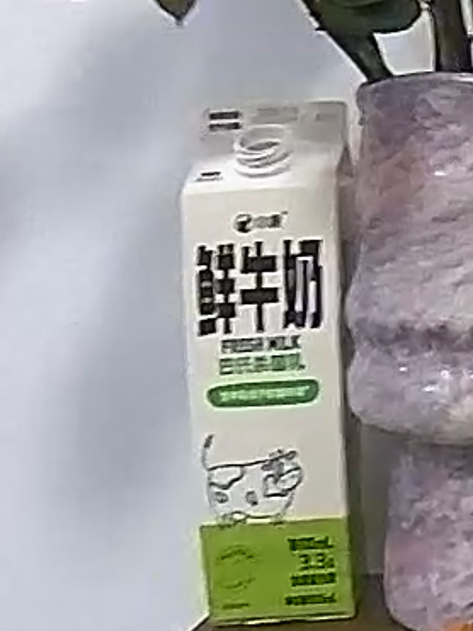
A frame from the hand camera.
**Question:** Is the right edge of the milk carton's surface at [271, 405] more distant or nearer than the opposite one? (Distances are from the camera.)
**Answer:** Nearer.

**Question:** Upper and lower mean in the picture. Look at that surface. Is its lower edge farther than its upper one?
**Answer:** Yes.

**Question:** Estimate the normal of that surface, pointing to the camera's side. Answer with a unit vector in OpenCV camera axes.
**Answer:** x=-0.21, y=0.12, z=-0.97

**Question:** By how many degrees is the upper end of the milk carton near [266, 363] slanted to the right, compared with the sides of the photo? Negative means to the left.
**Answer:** -2

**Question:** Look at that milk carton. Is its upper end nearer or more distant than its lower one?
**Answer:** Nearer.

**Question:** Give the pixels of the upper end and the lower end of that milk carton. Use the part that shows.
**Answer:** [264, 105] and [286, 622]

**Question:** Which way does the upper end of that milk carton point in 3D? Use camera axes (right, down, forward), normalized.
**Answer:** x=-0.06, y=-0.99, z=-0.10

